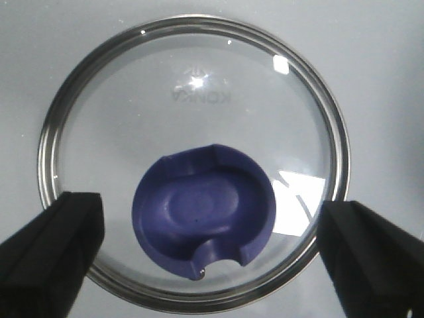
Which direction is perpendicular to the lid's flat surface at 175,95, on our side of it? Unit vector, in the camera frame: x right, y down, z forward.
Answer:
[0.07, 0.24, -0.97]
